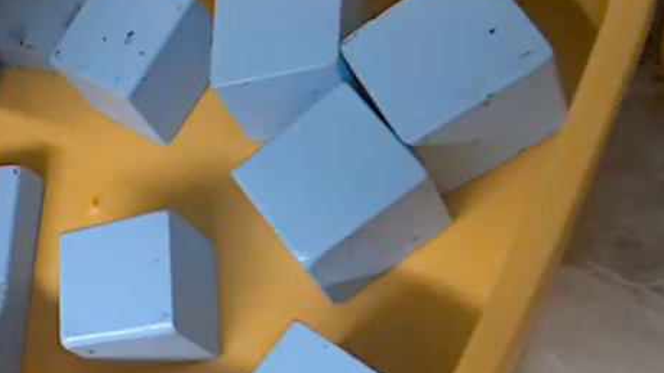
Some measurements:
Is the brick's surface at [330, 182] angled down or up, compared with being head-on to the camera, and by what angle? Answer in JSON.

{"direction": "up", "degrees": 18}

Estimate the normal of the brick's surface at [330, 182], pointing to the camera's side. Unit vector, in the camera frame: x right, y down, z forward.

[-0.18, -0.31, -0.94]

